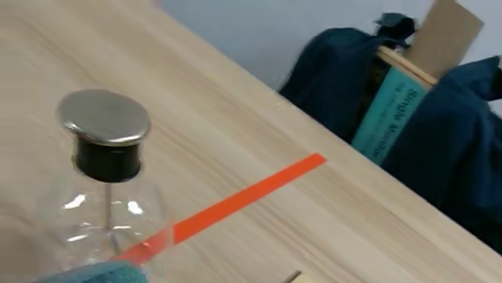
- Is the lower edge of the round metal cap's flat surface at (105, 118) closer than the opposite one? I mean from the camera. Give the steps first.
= Normal (right, down, forward): (0.22, -0.75, -0.62)
Result: Yep.
